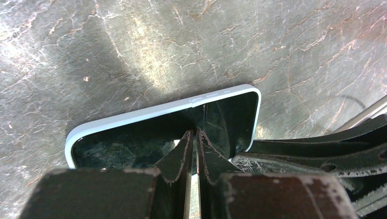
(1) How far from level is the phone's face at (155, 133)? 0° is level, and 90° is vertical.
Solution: 1°.
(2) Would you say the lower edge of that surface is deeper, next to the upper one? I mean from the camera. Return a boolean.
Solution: True
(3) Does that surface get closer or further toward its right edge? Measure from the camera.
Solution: Further.
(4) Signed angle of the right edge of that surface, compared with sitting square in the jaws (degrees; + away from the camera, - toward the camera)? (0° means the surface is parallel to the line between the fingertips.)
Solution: 28
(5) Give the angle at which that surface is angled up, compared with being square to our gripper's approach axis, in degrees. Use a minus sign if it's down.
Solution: 22
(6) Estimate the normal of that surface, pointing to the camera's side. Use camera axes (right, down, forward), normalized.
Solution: x=0.46, y=0.42, z=-0.78
